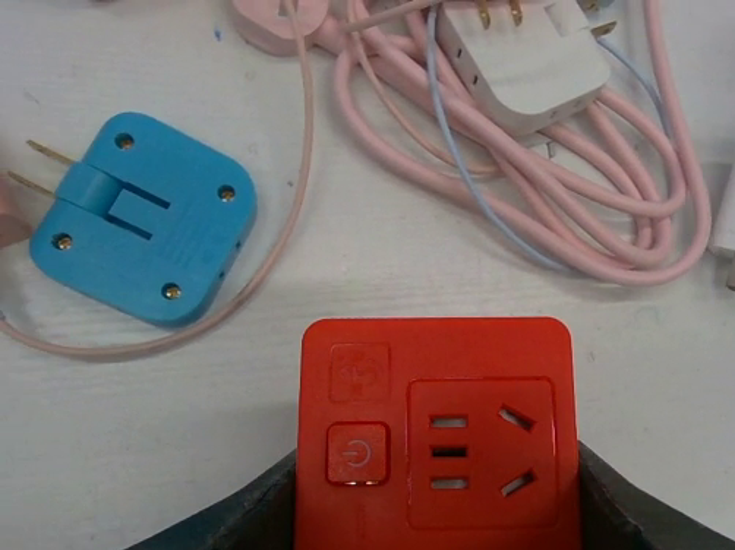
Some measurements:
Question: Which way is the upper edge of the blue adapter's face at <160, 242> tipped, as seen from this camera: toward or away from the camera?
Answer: Away.

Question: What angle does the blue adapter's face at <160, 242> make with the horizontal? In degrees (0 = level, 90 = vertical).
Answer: 0°.

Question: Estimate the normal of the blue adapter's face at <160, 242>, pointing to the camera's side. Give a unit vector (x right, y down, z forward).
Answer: x=0.13, y=-0.23, z=-0.97

